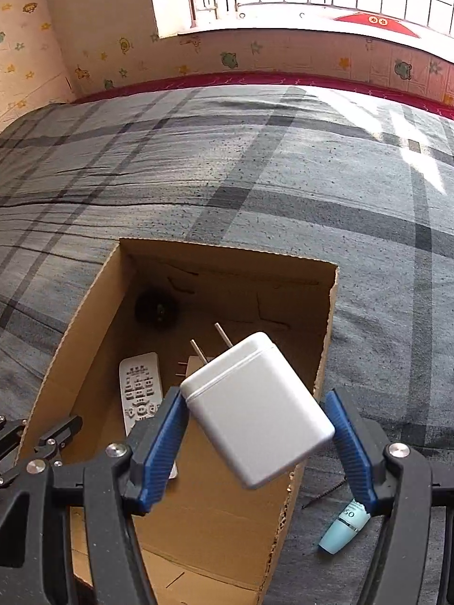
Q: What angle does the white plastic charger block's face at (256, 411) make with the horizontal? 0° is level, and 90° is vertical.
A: 6°
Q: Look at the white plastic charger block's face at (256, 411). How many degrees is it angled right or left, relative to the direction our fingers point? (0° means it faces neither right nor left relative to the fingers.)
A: 6° left
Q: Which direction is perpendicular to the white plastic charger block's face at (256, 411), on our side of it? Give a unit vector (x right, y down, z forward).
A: (-0.17, -0.43, -0.89)
